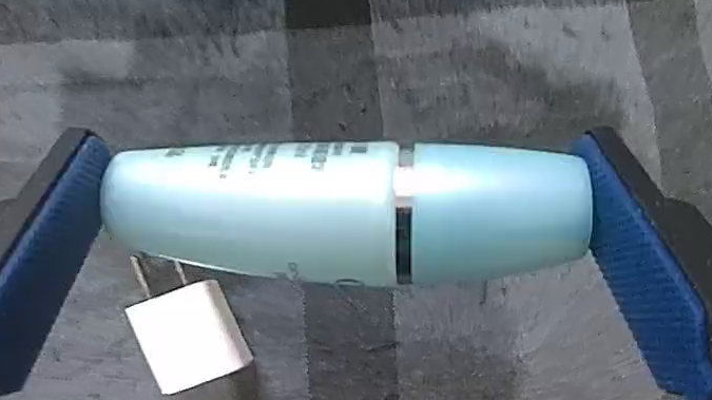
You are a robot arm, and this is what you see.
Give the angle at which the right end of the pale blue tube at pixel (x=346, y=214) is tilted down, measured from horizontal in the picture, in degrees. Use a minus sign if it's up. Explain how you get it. Ends: right (x=591, y=207); left (x=102, y=196)
Result: 1
